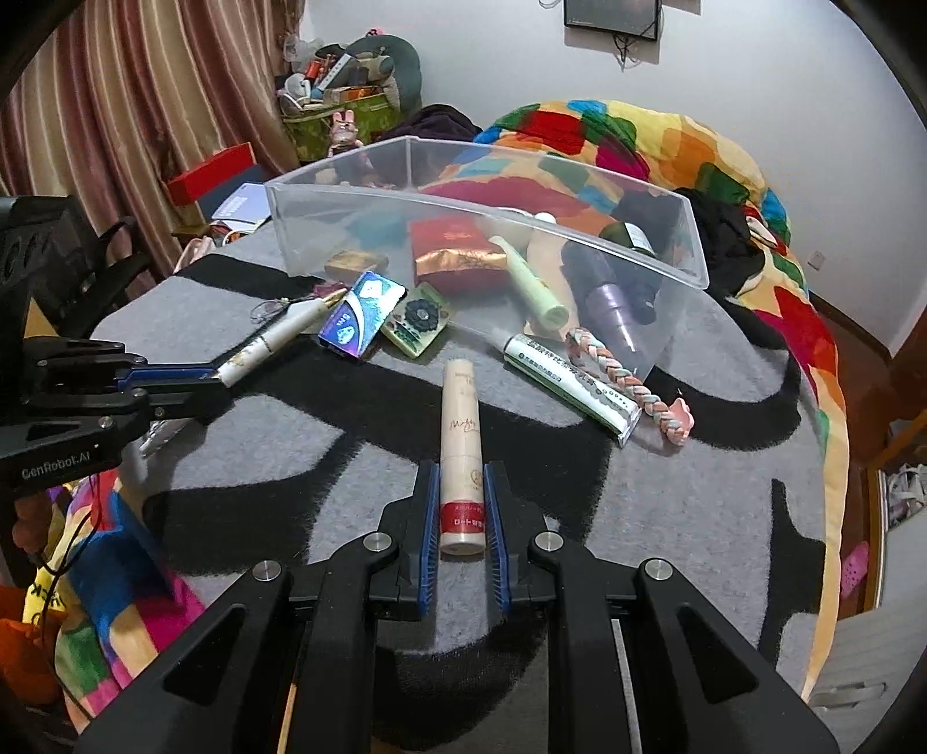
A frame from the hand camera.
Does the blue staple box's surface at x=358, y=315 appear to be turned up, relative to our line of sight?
yes
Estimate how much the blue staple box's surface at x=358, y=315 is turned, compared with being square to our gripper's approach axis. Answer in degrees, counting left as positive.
-3
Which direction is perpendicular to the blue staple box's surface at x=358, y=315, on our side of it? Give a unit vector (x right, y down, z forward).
[0.07, -0.32, -0.94]
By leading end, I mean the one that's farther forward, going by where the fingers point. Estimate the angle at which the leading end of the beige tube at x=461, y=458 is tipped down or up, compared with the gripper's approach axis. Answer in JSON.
{"direction": "up", "degrees": 34}
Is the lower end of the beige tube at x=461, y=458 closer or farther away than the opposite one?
closer
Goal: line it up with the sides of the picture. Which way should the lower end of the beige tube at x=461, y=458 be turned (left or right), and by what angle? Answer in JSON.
{"turn": "left", "degrees": 1}
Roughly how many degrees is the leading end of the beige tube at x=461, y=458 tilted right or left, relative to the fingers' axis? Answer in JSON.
{"direction": "left", "degrees": 1}
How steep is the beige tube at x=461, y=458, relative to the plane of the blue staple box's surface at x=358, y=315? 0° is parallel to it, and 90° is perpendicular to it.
23°
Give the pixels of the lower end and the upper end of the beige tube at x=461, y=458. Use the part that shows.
x=462, y=557 and x=459, y=359
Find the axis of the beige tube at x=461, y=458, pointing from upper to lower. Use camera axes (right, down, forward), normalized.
[0.02, 0.74, -0.67]
